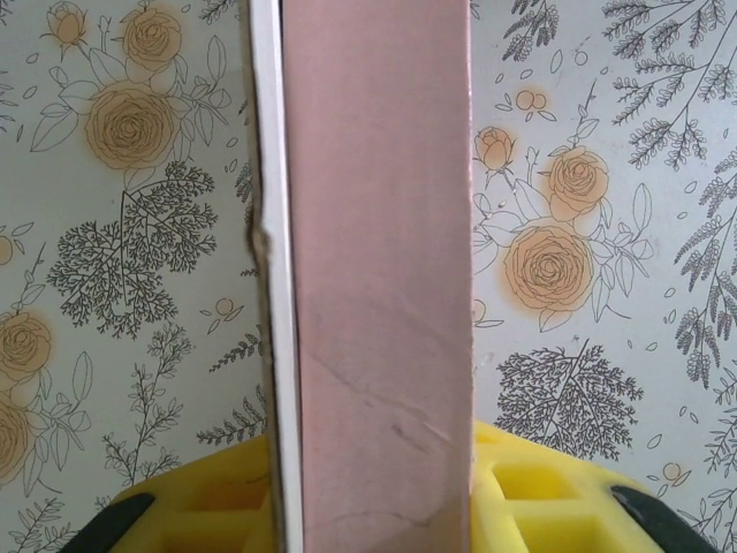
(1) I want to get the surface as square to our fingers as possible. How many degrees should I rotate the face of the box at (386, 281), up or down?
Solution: turn it 24 deg down
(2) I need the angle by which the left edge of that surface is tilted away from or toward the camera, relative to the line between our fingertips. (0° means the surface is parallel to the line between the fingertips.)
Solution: 5 deg toward the camera
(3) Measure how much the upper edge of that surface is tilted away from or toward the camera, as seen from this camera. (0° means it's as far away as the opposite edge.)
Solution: 2 deg toward the camera
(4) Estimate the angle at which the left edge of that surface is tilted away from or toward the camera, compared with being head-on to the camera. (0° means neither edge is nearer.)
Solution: 6 deg toward the camera
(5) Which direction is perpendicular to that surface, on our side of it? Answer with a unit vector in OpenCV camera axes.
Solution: (0.07, 0.03, -1.00)
